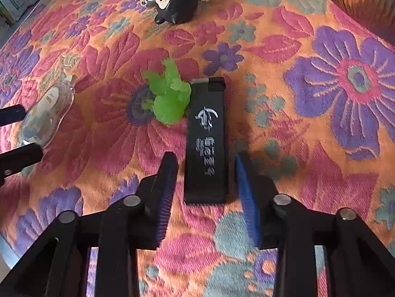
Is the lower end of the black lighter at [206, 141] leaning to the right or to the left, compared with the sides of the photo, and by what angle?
1° left
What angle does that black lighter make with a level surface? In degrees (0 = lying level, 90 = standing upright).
1°
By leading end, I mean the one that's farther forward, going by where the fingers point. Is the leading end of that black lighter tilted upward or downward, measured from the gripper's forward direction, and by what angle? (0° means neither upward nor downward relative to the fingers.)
42° up
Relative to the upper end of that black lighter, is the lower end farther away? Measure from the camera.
no
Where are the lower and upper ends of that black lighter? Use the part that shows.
[206, 204] and [207, 77]
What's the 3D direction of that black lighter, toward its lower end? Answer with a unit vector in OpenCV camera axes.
(-0.03, 0.94, -0.35)
